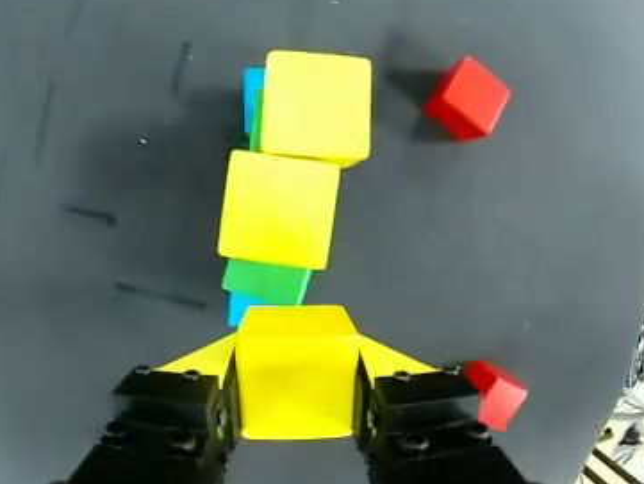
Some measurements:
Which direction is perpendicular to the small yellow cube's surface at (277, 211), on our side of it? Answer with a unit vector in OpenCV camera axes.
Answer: (0.09, 0.13, -0.99)
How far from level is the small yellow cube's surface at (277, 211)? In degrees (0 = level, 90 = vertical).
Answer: 1°.
